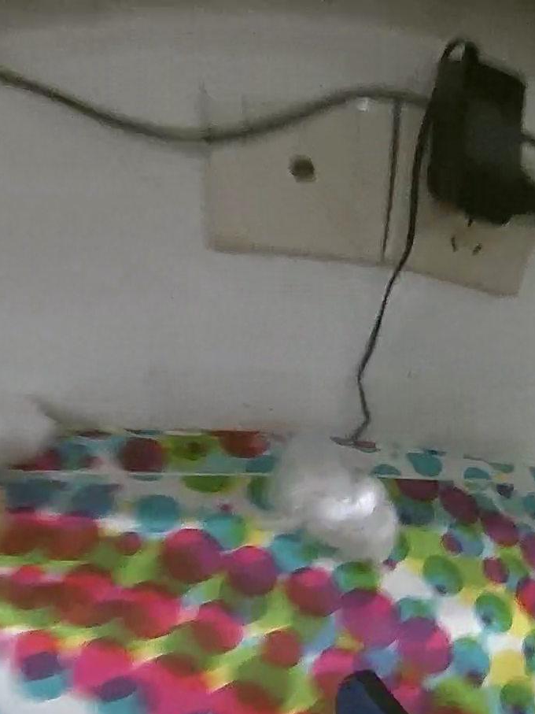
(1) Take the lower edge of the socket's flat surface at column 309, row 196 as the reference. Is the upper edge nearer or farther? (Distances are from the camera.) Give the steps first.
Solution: Normal (right, down, forward): (0.05, 0.50, -0.86)
Result: nearer
